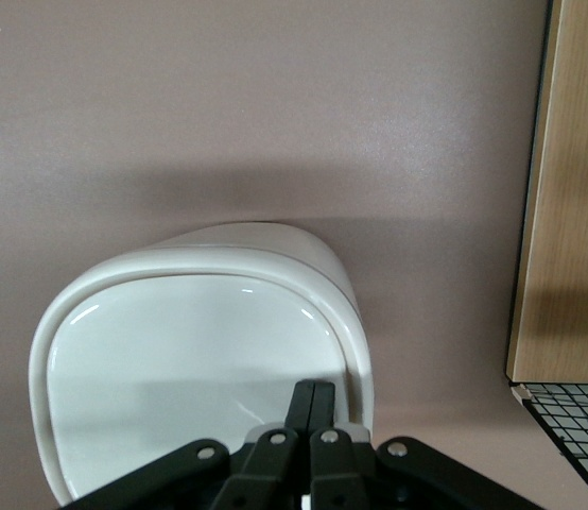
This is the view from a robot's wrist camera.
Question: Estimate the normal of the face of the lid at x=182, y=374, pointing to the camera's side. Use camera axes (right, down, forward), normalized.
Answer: [-0.07, 0.25, -0.97]

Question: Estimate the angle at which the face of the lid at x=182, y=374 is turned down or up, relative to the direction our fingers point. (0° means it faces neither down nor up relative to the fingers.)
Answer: 7 deg down

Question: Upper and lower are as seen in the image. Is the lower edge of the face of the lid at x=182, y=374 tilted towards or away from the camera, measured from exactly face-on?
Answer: Away

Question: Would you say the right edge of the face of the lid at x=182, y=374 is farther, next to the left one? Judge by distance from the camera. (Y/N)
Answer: N

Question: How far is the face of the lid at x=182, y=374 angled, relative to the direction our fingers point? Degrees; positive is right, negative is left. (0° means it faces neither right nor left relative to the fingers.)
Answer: 3

